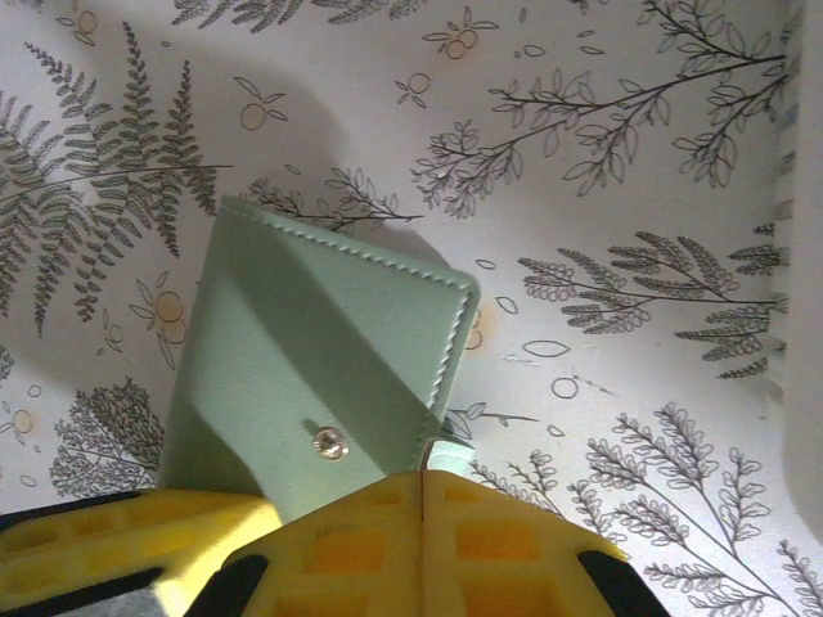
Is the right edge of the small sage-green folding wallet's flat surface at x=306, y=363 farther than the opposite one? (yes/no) no
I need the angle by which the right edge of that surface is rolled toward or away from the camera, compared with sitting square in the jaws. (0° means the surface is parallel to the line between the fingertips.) 14° toward
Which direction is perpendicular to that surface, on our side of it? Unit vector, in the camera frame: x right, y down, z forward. x=-0.26, y=0.05, z=-0.97
